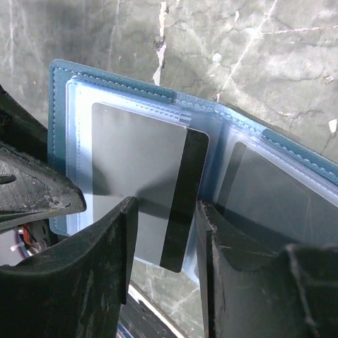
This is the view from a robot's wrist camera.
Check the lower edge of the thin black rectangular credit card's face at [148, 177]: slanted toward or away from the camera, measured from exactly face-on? Away from the camera
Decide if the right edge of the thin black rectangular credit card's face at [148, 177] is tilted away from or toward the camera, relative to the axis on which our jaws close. Toward the camera
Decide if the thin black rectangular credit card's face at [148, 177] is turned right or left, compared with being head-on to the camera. Left
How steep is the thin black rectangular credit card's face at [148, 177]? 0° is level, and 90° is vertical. 27°
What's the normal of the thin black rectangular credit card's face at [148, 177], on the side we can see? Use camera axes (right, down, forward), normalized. (-0.31, 0.44, -0.84)
